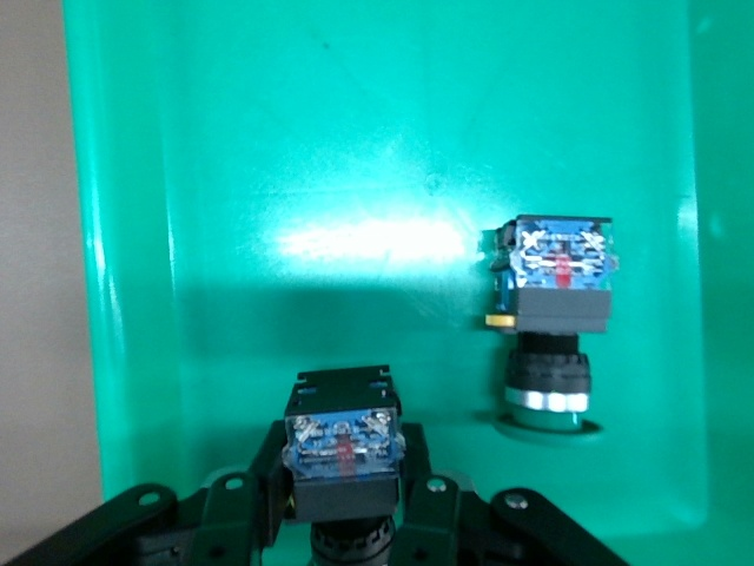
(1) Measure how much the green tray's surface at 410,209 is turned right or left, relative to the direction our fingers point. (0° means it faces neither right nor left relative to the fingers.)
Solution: Right by 1°
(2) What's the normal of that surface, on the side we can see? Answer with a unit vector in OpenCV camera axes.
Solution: (0.02, 0.01, -1.00)
